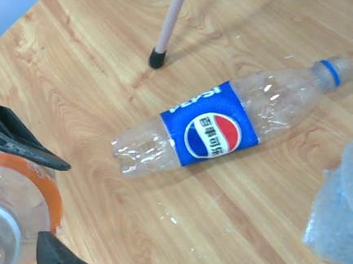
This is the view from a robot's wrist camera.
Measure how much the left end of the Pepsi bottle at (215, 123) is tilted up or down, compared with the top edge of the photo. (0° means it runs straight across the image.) Down by 21 degrees
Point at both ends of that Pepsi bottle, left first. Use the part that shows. (117, 161) and (352, 70)
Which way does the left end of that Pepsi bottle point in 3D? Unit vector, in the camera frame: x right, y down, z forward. [-0.93, 0.37, -0.05]
